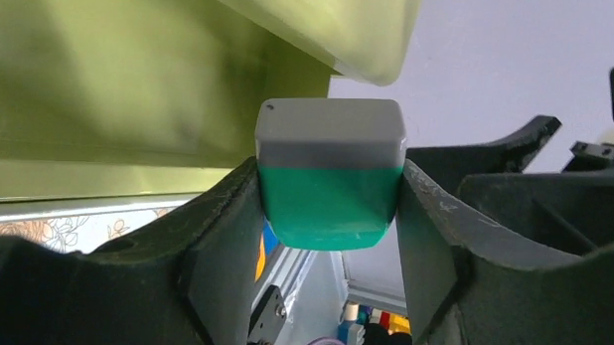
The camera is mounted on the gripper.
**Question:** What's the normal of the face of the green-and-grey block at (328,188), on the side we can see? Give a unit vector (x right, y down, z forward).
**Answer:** (-0.06, 0.65, -0.75)

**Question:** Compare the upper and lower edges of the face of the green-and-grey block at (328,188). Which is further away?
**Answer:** Lower

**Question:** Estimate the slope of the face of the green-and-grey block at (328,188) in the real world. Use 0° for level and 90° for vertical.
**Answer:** 70°

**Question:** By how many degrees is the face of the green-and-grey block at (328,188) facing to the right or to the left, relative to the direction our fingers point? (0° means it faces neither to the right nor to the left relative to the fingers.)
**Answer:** Left by 1°

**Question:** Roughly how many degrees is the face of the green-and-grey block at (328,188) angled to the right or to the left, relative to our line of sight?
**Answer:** Left by 2°

